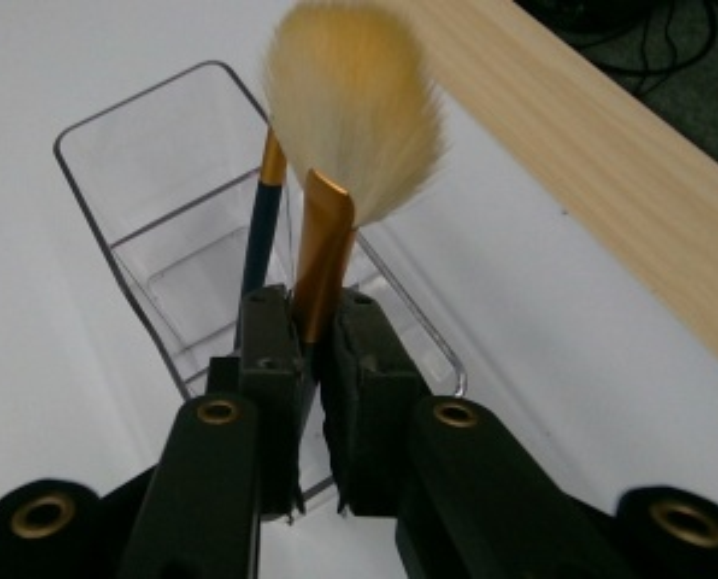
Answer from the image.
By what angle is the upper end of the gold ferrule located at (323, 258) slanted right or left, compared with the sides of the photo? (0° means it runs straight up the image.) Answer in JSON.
{"direction": "right", "degrees": 9}
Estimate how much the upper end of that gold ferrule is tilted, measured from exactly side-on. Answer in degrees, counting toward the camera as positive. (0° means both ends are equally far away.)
35
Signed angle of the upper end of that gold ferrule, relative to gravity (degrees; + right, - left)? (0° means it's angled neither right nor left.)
5
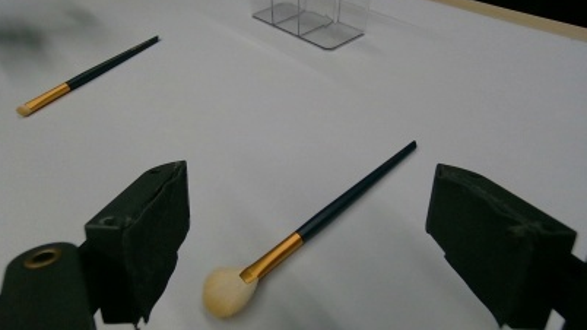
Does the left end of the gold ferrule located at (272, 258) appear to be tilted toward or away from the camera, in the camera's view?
Toward.
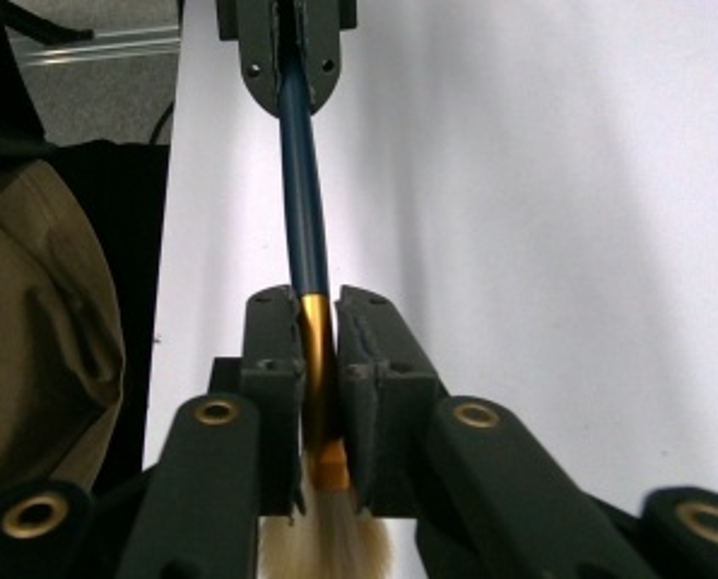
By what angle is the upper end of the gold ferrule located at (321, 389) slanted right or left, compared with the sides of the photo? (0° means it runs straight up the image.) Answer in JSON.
{"direction": "left", "degrees": 3}
